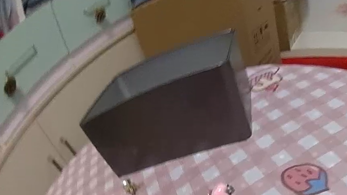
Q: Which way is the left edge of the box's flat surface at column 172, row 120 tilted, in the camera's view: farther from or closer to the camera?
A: Farther
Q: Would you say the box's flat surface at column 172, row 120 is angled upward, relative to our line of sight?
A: No
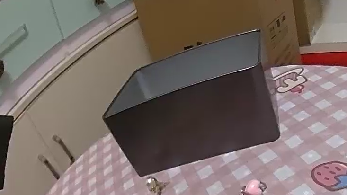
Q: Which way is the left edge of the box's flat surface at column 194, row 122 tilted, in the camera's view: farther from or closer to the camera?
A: Farther
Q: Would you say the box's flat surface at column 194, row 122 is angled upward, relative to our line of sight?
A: No
